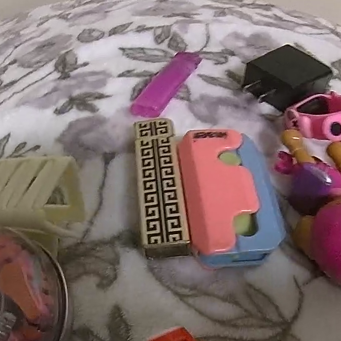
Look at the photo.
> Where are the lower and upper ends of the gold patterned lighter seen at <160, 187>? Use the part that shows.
<168, 256> and <152, 118>
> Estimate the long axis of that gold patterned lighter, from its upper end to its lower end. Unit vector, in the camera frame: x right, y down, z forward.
[0.10, 0.76, -0.64]
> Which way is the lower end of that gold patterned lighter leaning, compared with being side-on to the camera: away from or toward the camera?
toward the camera
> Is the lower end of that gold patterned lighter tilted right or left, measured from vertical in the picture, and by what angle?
right by 7°
